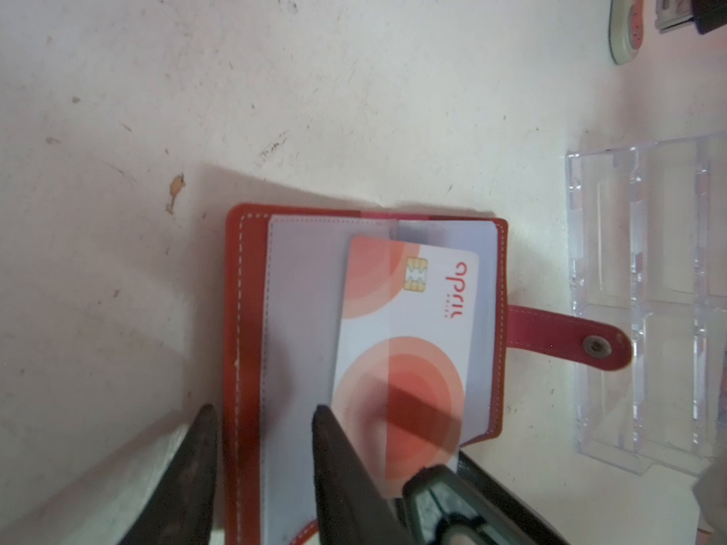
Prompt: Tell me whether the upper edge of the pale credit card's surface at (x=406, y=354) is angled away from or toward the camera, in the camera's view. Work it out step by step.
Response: Normal (right, down, forward): [0.53, 0.14, -0.84]
Result: toward the camera

